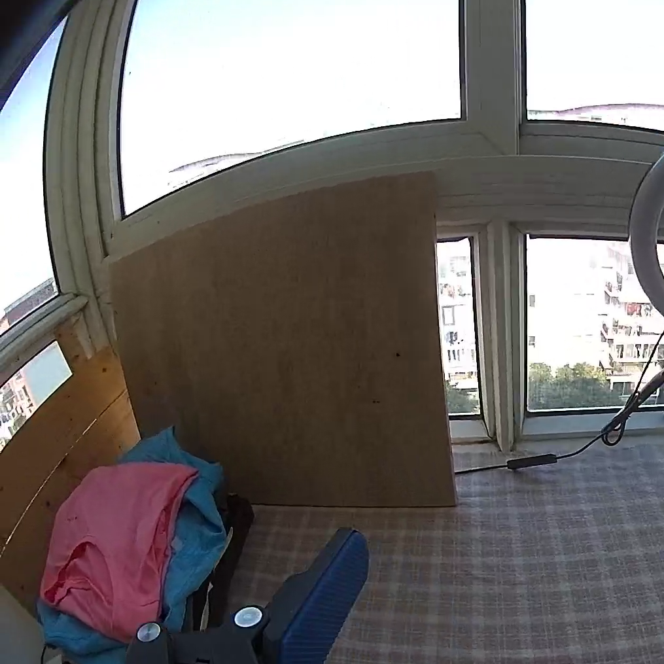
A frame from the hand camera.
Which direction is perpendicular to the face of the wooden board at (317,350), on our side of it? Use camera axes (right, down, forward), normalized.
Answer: x=-0.37, y=0.18, z=-0.91
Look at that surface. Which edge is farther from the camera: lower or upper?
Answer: Lower
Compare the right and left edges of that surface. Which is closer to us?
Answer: Right
